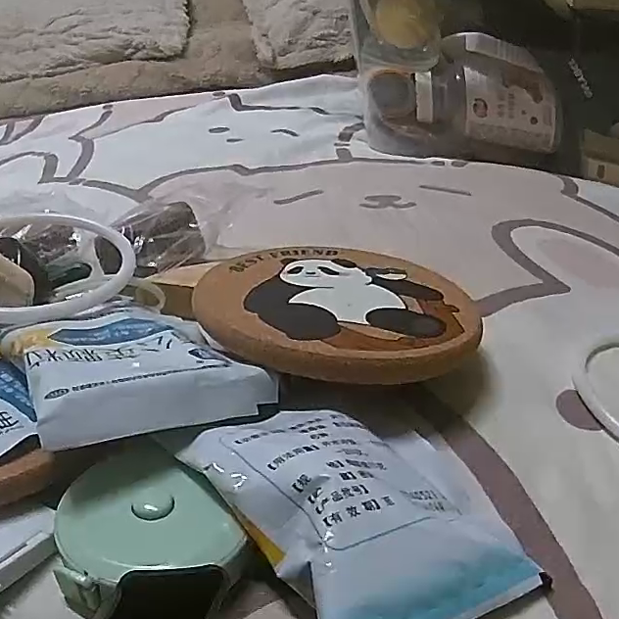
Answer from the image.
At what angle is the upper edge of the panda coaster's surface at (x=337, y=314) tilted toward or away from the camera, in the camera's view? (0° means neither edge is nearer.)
66 deg away.

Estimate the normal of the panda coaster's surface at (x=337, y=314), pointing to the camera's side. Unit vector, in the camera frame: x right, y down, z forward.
x=0.05, y=-0.91, z=-0.41

